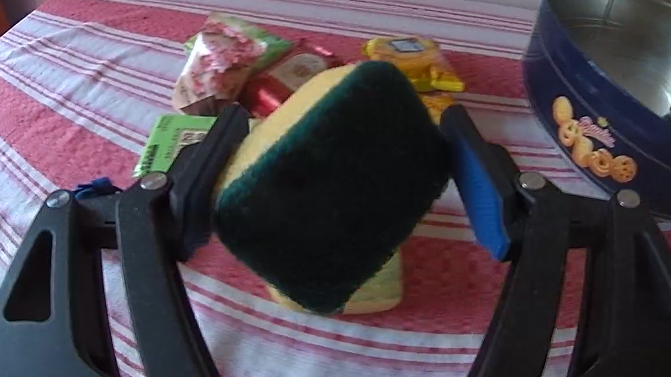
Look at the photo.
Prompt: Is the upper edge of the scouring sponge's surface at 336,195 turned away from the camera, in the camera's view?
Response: No

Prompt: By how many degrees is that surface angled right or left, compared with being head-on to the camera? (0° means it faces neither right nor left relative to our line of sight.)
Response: 24 degrees right

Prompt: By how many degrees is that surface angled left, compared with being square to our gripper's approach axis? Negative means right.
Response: -27

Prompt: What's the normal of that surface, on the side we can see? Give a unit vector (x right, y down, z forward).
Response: [0.40, 0.19, -0.90]

